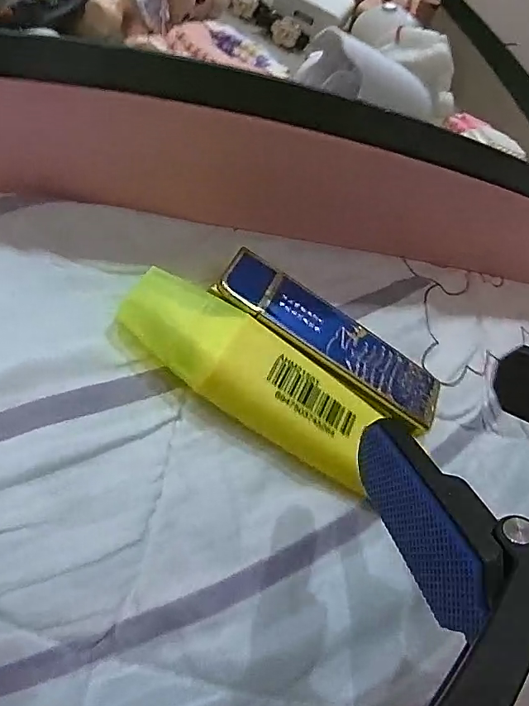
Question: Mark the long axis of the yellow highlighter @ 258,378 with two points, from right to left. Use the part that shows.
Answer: 383,468 and 133,286

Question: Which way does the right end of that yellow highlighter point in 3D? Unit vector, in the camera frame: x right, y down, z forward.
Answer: (0.80, 0.59, 0.11)

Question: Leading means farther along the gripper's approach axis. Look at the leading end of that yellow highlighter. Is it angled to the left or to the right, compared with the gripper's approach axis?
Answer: left

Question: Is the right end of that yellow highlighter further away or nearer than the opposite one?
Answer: further away

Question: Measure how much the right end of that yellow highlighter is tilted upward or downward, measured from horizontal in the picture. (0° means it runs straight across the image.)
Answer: down by 36 degrees

